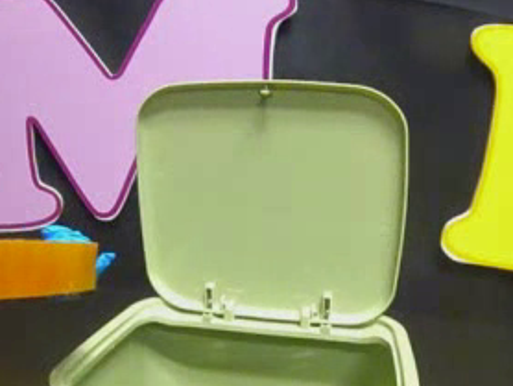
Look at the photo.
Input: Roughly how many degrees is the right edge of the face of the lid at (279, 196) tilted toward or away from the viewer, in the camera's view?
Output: Toward by 9 degrees
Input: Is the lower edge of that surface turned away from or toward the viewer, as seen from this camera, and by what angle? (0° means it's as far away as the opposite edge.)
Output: Away by 9 degrees
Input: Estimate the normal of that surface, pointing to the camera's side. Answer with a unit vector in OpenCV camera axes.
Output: x=-0.19, y=0.16, z=-0.97
